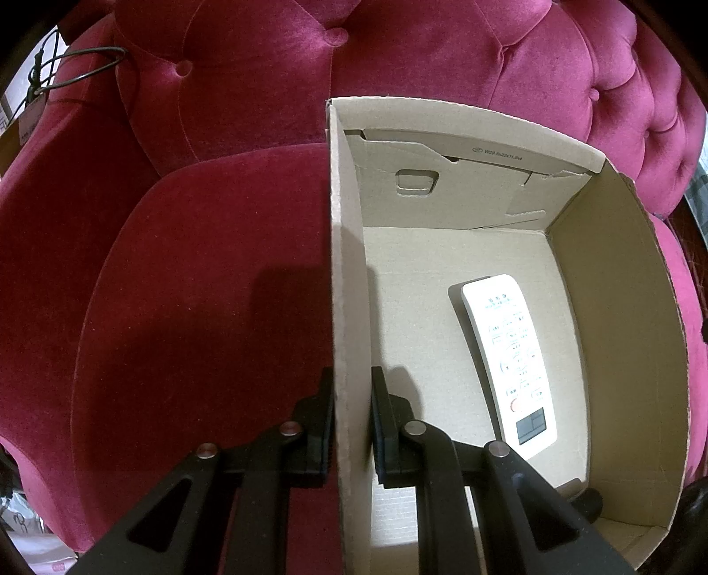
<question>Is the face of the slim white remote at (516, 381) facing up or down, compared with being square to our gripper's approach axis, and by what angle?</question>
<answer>30 degrees up</answer>
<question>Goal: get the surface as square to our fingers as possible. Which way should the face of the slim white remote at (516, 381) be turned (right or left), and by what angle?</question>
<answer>turn it 2 degrees right</answer>
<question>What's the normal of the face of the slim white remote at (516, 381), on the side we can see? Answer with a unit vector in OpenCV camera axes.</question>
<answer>(0.00, -0.31, -0.95)</answer>
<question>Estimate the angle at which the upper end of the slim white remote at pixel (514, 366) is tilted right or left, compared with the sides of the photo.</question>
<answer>15 degrees left</answer>
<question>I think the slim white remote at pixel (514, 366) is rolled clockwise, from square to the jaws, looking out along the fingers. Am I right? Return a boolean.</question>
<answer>false</answer>
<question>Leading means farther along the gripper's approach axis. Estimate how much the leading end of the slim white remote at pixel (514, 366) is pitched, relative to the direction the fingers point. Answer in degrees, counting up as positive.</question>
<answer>59</answer>
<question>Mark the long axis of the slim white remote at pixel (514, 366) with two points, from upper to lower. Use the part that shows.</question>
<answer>(485, 275) and (532, 458)</answer>
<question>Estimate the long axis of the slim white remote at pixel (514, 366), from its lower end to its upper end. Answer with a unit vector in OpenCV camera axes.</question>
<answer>(-0.26, -0.92, 0.30)</answer>
